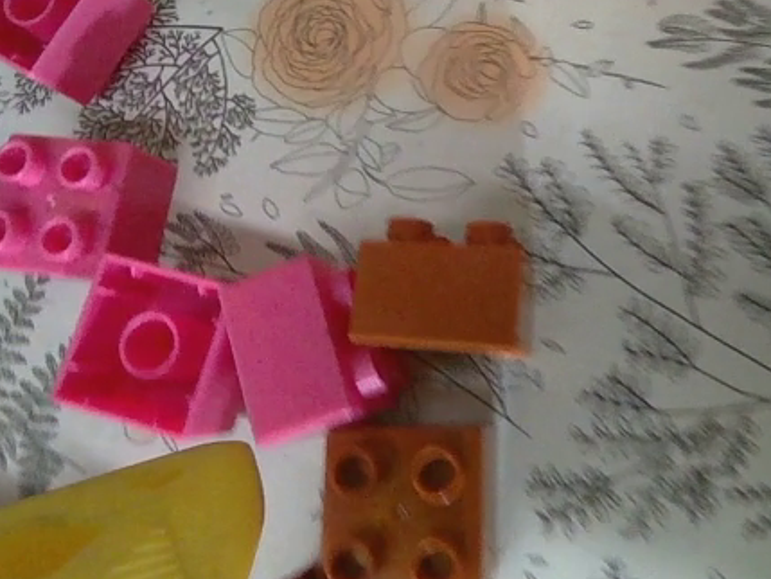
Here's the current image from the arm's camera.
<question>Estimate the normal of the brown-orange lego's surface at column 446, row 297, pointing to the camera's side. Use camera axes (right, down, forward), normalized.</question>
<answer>(-0.27, -0.15, -0.95)</answer>
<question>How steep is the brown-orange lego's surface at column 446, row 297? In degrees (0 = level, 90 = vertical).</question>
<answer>2°.</answer>
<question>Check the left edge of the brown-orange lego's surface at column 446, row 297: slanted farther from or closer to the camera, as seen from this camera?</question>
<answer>Farther.</answer>
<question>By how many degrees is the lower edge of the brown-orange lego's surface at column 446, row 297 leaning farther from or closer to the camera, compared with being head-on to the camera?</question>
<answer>Closer by 8°.</answer>
